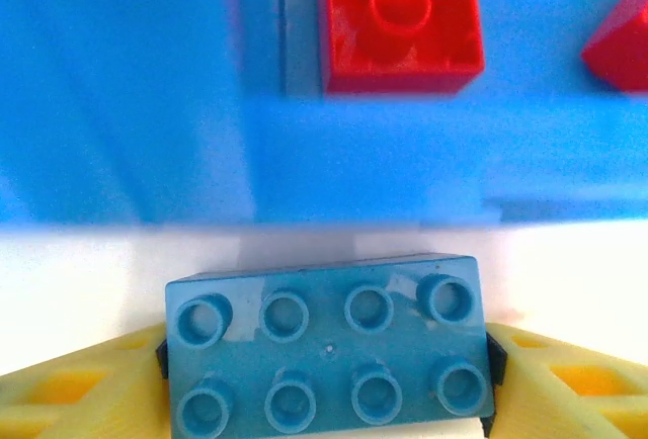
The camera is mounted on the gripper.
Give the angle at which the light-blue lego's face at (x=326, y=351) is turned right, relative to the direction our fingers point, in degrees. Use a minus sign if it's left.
3
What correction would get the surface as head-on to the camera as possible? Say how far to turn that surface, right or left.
Turn it left by 1°.
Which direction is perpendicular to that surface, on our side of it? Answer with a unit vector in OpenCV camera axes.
x=0.02, y=-0.05, z=-1.00
